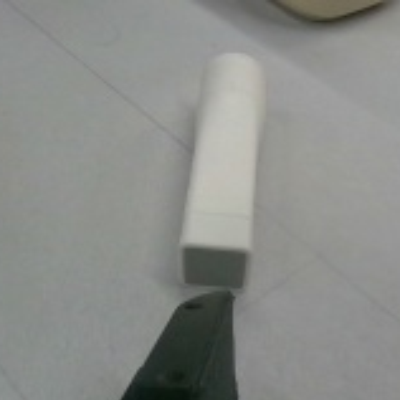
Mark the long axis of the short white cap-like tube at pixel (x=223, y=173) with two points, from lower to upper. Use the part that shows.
(x=212, y=285) and (x=236, y=53)
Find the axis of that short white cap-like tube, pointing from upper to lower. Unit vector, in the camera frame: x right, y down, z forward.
x=-0.11, y=0.71, z=-0.69
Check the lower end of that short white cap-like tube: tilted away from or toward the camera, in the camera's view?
Toward the camera.
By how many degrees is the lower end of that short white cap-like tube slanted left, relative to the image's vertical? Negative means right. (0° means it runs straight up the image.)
6
